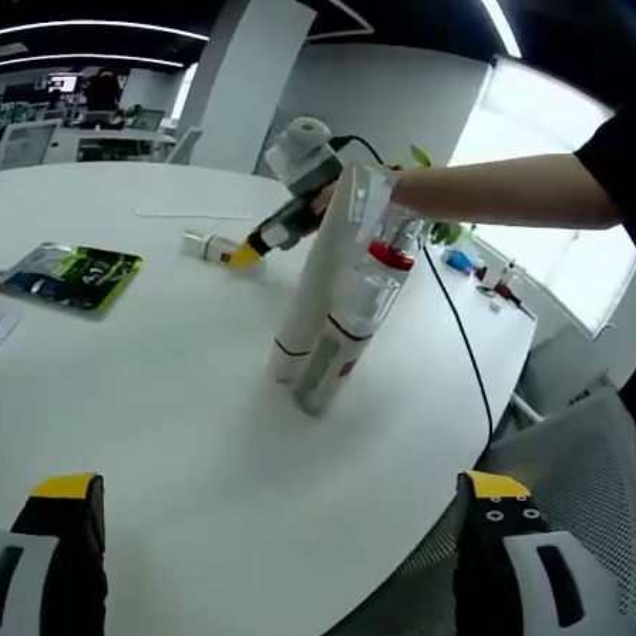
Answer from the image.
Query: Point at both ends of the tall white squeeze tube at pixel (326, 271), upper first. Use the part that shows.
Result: (375, 164) and (275, 379)
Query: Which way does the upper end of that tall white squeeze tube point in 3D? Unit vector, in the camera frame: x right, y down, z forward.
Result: x=0.40, y=-0.80, z=-0.44
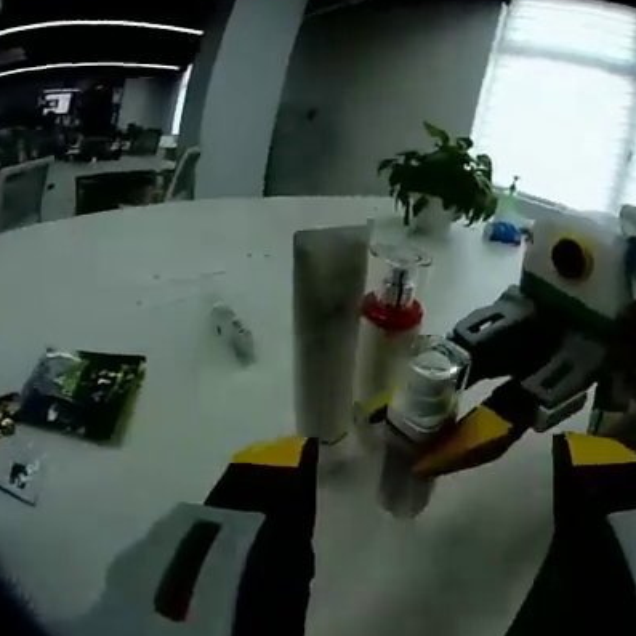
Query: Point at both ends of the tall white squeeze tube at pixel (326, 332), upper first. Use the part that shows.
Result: (337, 222) and (323, 442)
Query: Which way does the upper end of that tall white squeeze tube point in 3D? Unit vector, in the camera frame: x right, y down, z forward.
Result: x=0.06, y=-0.90, z=-0.43
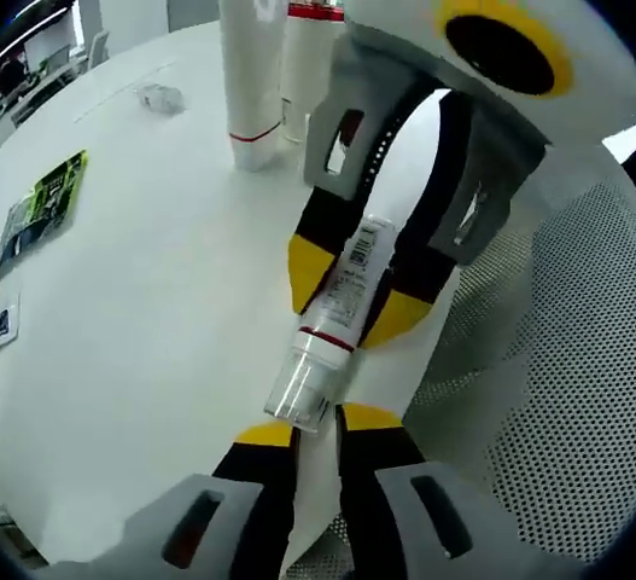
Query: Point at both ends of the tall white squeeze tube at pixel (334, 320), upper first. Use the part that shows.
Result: (378, 216) and (287, 422)
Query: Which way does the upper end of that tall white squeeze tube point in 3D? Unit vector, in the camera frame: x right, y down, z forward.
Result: x=0.41, y=-0.85, z=0.34
